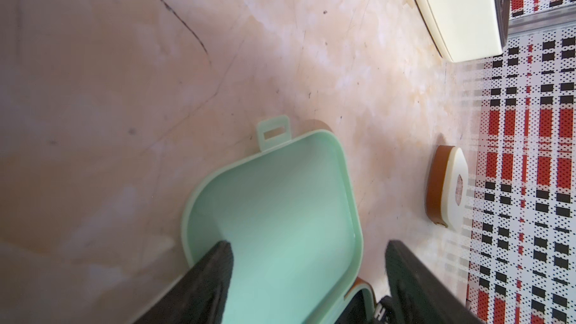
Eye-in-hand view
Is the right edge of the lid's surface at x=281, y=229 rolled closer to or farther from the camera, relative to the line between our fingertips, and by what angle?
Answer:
43 degrees farther
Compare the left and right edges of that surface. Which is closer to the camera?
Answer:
left
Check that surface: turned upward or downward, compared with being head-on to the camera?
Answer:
down
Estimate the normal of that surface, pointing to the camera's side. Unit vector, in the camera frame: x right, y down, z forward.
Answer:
[0.61, 0.10, -0.78]
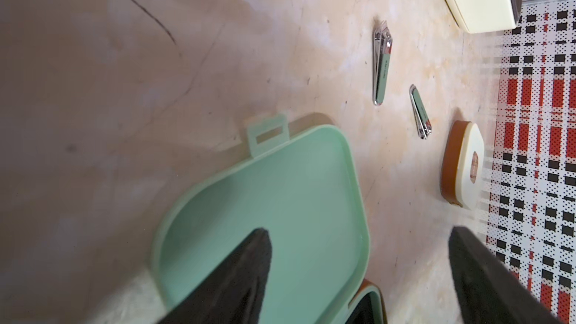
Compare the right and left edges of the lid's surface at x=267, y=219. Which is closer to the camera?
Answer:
left
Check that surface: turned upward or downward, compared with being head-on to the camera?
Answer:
down
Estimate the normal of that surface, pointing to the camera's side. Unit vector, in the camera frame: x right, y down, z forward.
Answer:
[0.60, 0.18, -0.78]
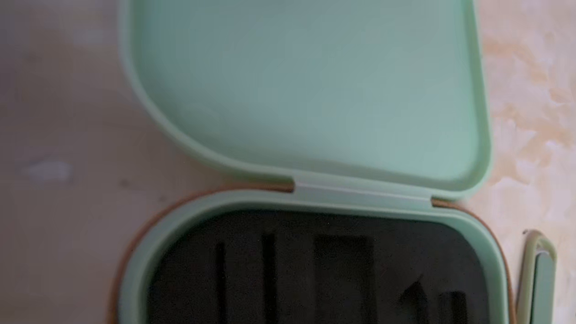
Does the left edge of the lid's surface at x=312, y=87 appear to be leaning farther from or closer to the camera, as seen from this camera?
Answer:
closer
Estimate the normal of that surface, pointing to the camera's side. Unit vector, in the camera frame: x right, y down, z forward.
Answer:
[0.11, -0.34, -0.93]
